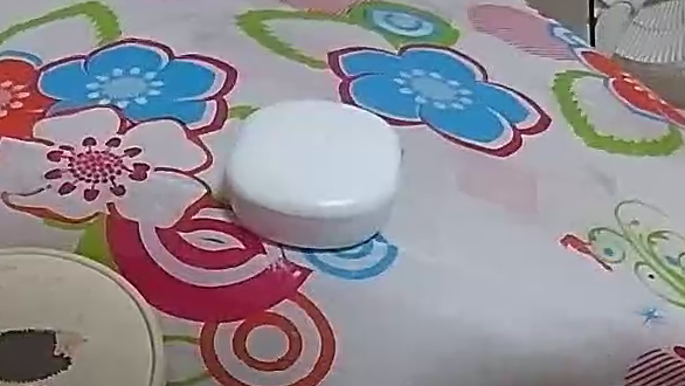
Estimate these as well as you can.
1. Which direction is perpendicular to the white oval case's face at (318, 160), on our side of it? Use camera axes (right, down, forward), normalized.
(0.11, -0.75, -0.66)
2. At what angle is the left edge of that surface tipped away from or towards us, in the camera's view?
8 deg towards
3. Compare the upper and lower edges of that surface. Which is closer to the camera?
lower
